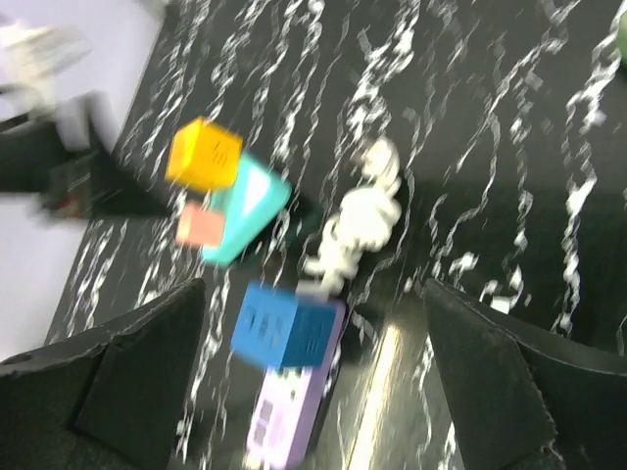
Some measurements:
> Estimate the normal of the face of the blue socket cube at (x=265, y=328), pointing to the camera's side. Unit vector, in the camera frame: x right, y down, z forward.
[-0.57, -0.25, -0.79]
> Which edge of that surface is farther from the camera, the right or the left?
Left
